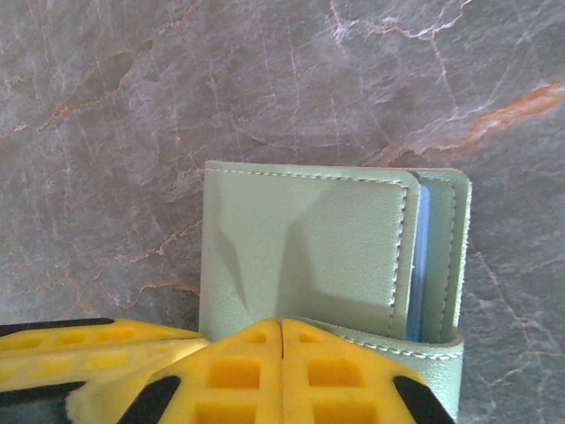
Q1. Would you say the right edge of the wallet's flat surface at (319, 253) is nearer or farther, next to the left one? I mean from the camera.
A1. Nearer

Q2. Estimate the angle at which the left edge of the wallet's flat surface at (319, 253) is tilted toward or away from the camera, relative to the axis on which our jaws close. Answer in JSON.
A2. {"direction": "away", "degrees": 30}

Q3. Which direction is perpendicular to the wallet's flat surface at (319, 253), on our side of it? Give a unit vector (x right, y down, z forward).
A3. (-0.51, 0.04, -0.86)

